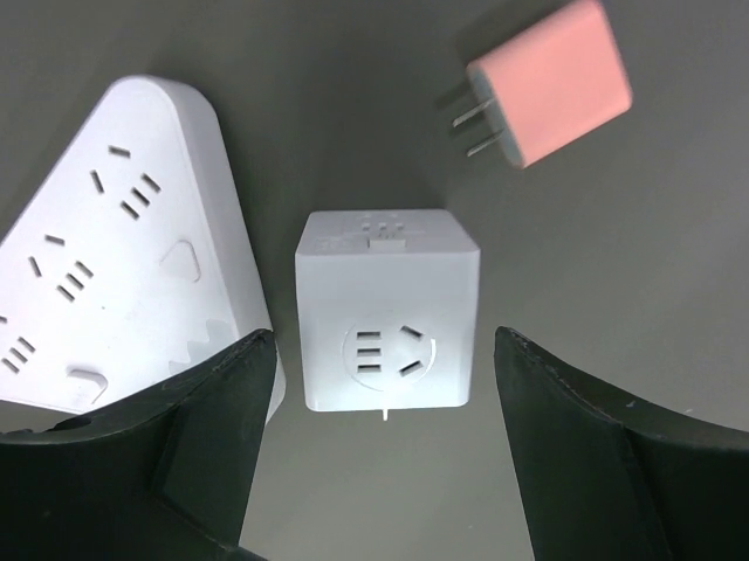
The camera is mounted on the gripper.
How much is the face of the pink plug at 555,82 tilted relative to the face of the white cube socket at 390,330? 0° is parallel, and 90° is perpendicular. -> 3 degrees
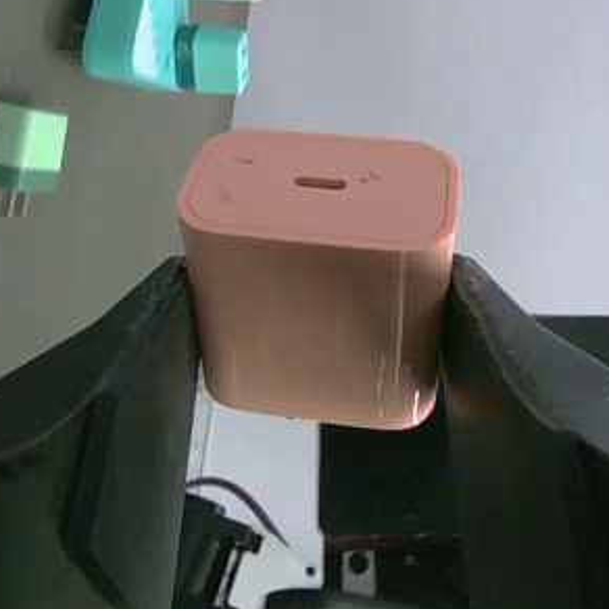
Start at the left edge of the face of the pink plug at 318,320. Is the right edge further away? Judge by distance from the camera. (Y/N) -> N
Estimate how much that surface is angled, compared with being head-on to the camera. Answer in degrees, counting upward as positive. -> -47
